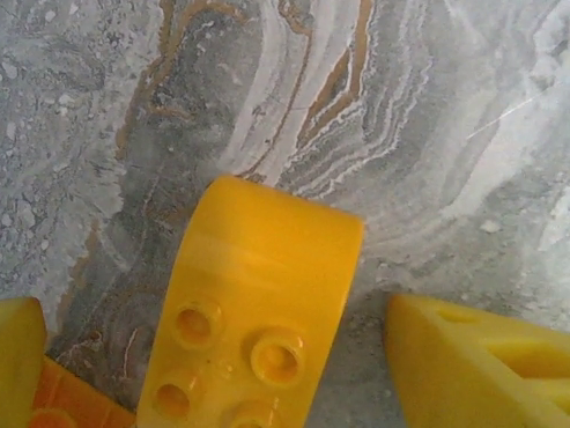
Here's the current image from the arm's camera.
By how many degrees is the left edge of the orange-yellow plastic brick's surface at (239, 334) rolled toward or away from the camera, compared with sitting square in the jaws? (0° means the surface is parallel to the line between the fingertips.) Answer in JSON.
{"direction": "away", "degrees": 12}

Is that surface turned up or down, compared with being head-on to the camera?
down

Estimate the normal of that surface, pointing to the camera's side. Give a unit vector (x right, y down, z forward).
(-0.06, 0.14, -0.99)

